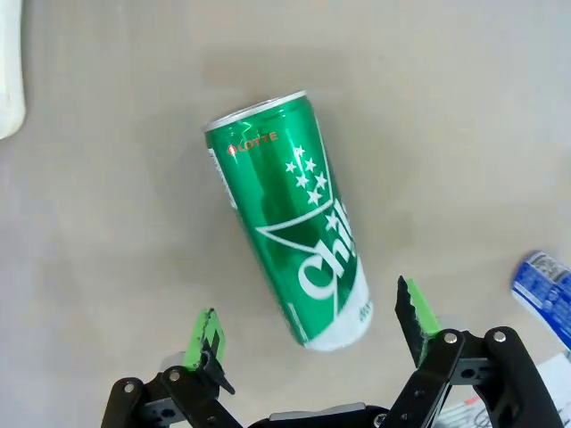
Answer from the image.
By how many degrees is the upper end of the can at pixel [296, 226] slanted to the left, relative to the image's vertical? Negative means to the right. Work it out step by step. Ends: upper [248, 106]; lower [344, 346]
Result: 22
